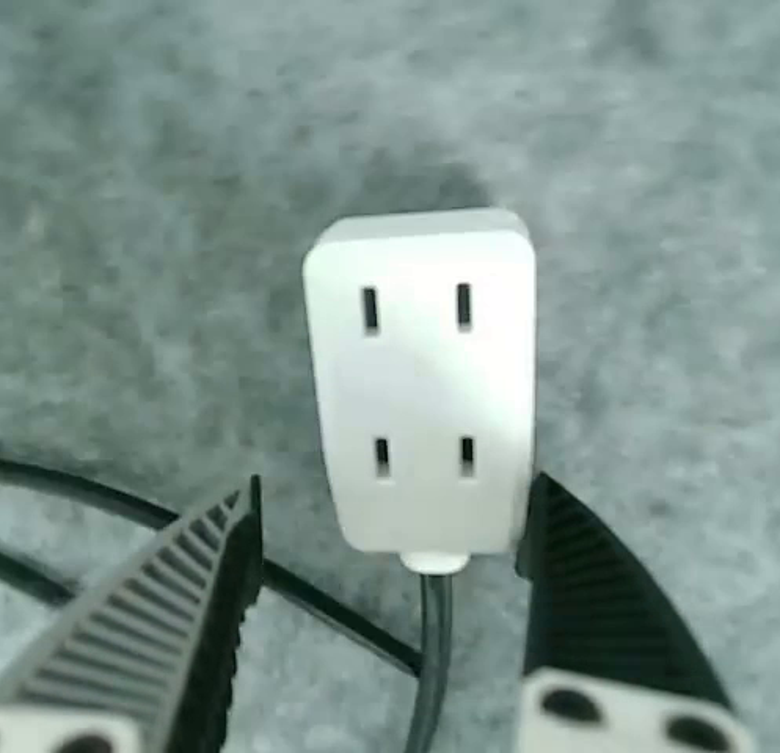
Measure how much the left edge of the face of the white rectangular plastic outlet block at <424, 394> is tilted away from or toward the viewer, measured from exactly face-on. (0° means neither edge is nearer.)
2° away

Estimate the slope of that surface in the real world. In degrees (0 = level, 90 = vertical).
9°

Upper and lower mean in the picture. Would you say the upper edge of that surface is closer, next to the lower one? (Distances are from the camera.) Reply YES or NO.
YES

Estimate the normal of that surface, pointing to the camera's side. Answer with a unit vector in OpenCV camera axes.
(-0.07, 0.46, -0.89)

